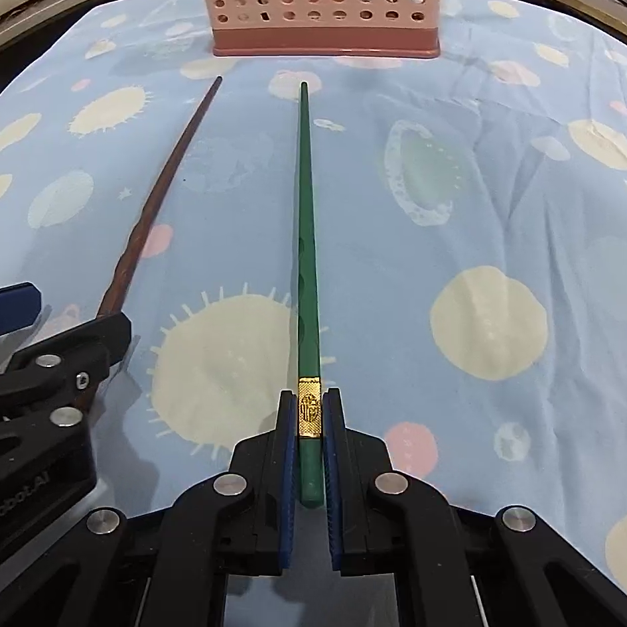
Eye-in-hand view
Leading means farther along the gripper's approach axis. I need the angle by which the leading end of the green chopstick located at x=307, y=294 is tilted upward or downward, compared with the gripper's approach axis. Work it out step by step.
Ends: upper x=303, y=81; lower x=311, y=507
Axis, lower to upper (right, down, forward): (-0.02, -0.83, 0.55)
Fingers: (0.00, -0.28, 0.96)
Result: 40° up.
